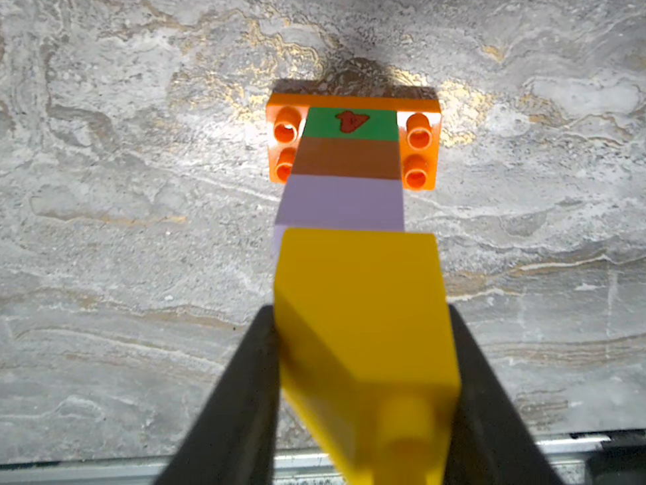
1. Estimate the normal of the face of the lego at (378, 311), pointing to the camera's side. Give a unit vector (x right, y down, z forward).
(-0.07, -0.57, -0.82)
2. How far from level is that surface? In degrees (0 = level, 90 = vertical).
77 degrees
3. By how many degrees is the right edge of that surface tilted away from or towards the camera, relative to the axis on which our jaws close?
towards by 1 degree
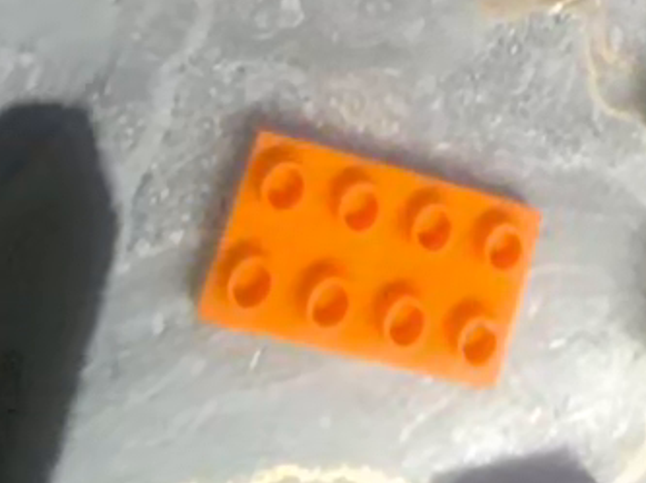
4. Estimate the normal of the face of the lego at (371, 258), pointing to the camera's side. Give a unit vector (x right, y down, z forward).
(0.13, 0.18, -0.97)
